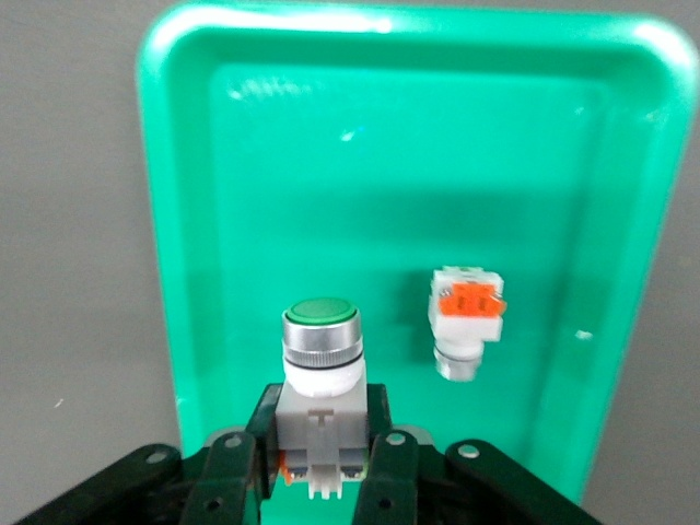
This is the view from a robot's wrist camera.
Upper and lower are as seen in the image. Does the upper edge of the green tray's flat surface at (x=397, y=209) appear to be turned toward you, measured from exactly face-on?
yes
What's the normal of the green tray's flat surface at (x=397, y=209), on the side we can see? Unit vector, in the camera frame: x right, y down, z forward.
(-0.04, 0.33, -0.94)
